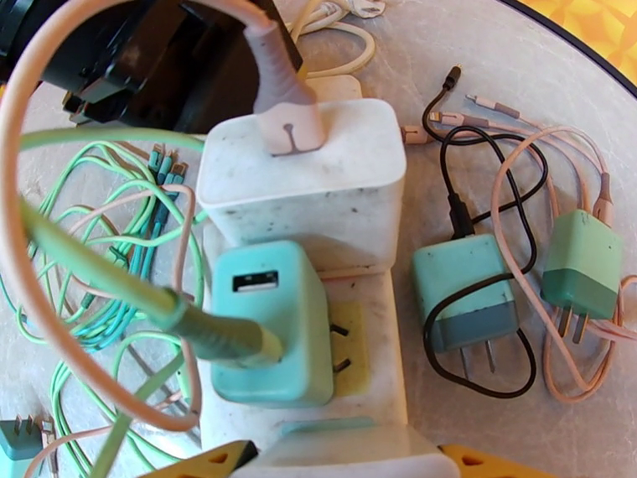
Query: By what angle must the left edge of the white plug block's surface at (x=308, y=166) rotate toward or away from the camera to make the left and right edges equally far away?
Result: Turn it 12° toward the camera
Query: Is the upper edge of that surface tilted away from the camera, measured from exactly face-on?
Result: Yes
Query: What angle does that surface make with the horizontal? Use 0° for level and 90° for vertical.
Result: 4°
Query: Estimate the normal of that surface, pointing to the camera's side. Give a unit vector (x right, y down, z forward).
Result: (-0.15, -0.38, -0.91)
